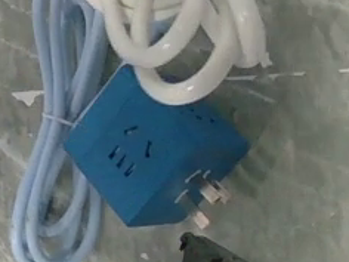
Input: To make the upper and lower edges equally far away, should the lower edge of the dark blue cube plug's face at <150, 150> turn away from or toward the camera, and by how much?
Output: turn it away from the camera by 2 deg
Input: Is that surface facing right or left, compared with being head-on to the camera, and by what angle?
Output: left by 30 deg
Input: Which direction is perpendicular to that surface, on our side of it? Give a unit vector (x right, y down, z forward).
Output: (-0.46, -0.06, -0.88)
